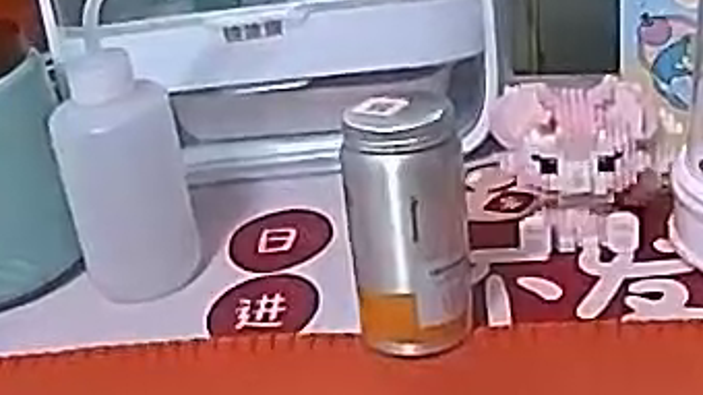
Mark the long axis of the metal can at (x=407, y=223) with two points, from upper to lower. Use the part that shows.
(x=393, y=93) and (x=423, y=354)
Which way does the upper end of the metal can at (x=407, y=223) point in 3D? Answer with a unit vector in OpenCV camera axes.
[-0.13, -0.93, -0.34]
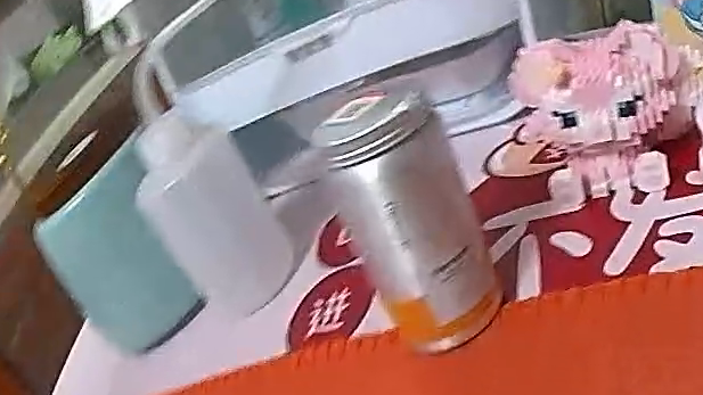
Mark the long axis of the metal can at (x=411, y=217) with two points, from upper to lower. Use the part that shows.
(x=361, y=92) and (x=468, y=341)
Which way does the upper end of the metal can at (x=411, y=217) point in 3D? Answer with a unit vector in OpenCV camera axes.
[-0.44, -0.84, -0.31]
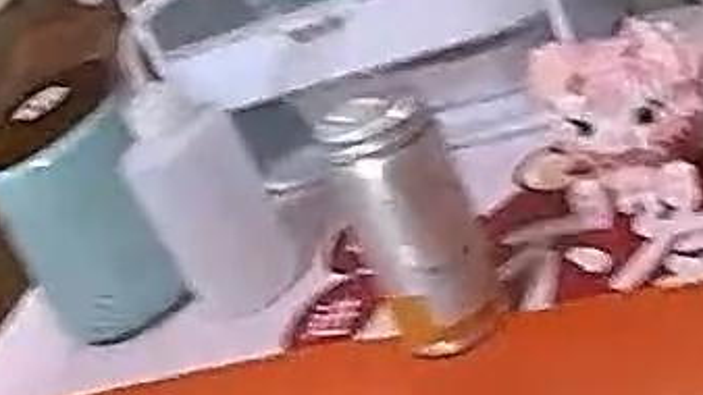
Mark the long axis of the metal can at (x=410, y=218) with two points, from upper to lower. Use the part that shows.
(x=353, y=89) and (x=469, y=345)
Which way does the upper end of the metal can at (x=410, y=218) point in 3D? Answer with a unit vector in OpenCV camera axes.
[-0.43, -0.86, -0.27]
